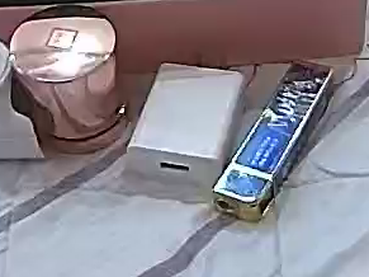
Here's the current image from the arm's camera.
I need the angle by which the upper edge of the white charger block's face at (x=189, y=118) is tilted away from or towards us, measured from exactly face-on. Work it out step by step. Normal (right, down, forward): (-0.08, -0.59, -0.80)
Result: 38 degrees away
